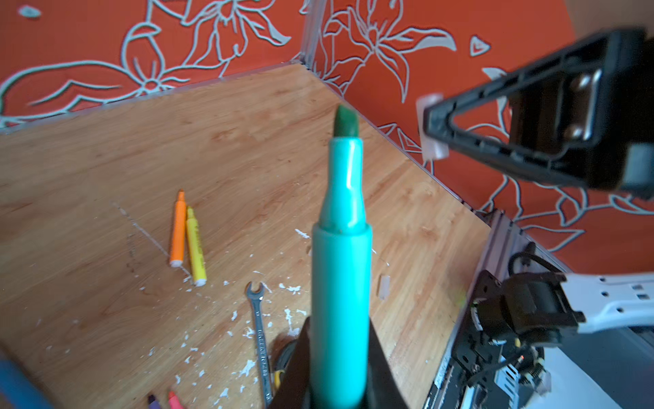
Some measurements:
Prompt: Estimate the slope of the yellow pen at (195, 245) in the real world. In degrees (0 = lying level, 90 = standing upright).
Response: 1 degree

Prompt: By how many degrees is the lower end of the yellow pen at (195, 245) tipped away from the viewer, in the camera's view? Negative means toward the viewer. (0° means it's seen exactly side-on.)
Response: -27

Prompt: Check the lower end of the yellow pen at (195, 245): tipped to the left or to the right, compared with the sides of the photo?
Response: to the right

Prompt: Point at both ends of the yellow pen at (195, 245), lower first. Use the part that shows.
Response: (200, 286) and (189, 206)

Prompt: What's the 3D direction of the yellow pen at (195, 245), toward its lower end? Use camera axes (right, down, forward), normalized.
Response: x=0.39, y=0.81, z=-0.43

